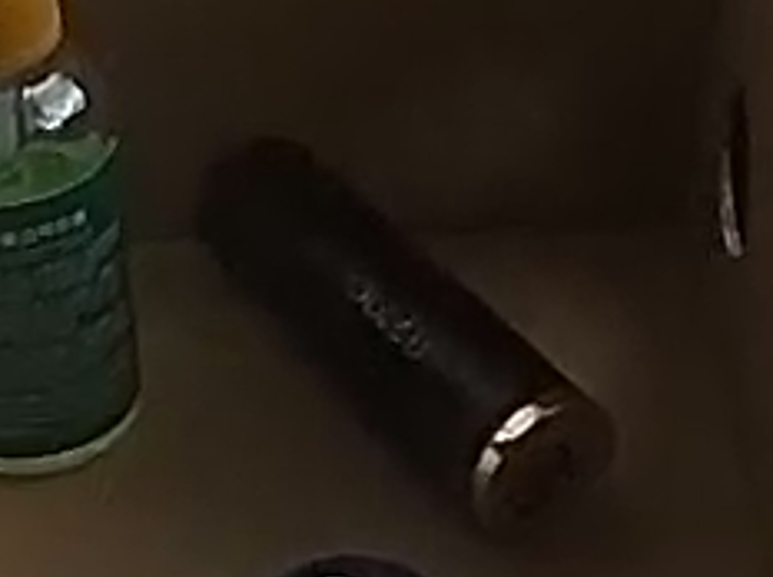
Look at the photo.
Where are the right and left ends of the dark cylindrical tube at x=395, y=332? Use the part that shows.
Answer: x=571, y=502 and x=218, y=162
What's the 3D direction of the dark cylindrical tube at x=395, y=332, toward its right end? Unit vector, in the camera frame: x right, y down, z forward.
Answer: x=0.55, y=0.52, z=-0.65
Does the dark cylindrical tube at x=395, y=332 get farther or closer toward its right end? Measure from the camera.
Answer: closer
